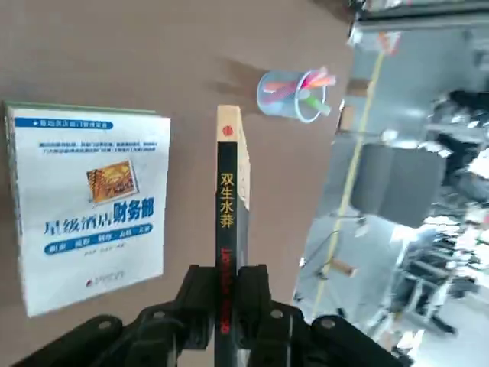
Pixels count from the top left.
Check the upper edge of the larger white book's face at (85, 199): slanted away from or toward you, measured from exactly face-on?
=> Toward
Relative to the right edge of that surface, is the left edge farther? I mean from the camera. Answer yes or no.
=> No
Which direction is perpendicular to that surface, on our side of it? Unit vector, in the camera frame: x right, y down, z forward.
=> [0.69, 0.28, -0.66]
